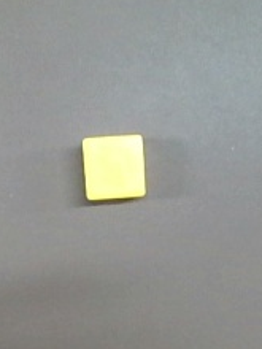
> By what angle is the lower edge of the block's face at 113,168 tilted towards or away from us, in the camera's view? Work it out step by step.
Normal (right, down, forward): (-0.07, -0.04, -1.00)
Result: 3 degrees towards us
